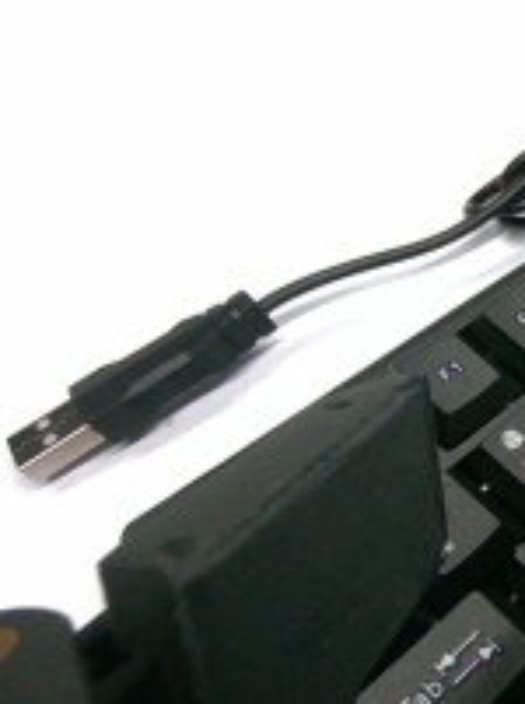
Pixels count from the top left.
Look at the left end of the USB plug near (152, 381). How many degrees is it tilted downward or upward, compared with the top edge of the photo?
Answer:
Downward by 34°.
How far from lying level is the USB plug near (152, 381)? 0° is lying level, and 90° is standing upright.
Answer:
5°.
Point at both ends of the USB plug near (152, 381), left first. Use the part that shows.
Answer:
(20, 468) and (261, 308)
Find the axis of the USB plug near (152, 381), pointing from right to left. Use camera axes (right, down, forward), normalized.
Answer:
(-0.77, 0.63, -0.08)
